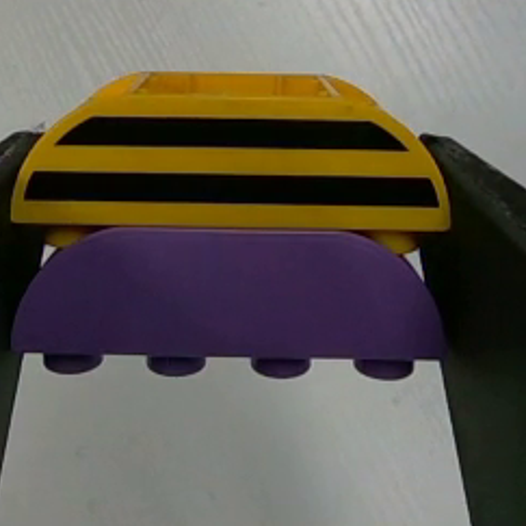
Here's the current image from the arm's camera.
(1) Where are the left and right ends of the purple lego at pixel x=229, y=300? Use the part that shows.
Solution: x=16, y=295 and x=442, y=304
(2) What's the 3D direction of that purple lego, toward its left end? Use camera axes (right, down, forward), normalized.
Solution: (-1.00, -0.01, -0.01)
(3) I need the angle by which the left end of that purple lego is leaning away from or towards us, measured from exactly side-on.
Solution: 2 deg away
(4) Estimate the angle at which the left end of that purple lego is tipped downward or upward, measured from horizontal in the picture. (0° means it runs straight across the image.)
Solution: 1 deg up
